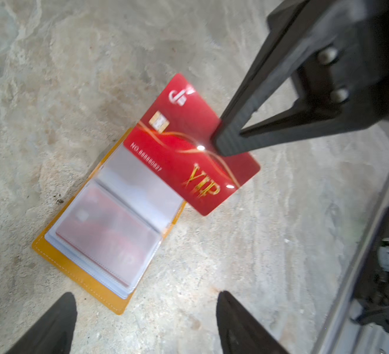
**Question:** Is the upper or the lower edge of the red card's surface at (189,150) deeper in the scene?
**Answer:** lower

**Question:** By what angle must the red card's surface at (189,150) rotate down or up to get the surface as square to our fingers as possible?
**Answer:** 0 degrees

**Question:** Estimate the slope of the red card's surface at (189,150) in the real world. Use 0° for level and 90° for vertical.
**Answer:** 45 degrees

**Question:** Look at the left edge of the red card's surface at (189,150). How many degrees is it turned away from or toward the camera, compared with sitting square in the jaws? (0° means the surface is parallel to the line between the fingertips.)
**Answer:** 2 degrees away

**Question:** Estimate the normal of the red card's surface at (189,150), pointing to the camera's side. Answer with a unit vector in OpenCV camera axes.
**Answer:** (0.20, 0.40, -0.89)

